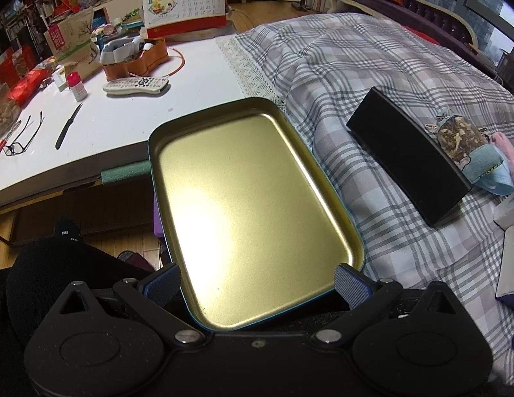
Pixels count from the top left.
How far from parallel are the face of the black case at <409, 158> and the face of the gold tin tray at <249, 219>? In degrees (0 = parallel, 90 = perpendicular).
65 deg
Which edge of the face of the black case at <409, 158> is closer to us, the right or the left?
the right edge
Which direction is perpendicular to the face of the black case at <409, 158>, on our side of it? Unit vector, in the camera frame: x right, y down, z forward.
x=-0.81, y=0.12, z=-0.57
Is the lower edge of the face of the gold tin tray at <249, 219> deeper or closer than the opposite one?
closer
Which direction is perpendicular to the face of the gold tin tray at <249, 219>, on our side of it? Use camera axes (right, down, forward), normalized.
x=0.02, y=-0.51, z=-0.86
